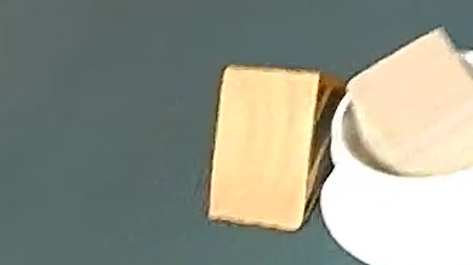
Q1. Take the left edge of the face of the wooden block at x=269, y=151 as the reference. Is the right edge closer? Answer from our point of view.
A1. yes

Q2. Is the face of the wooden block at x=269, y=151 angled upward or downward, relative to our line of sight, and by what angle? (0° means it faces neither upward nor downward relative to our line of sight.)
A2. 0 degrees

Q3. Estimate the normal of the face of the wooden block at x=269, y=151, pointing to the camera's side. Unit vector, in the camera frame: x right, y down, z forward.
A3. (-0.51, -0.02, -0.86)

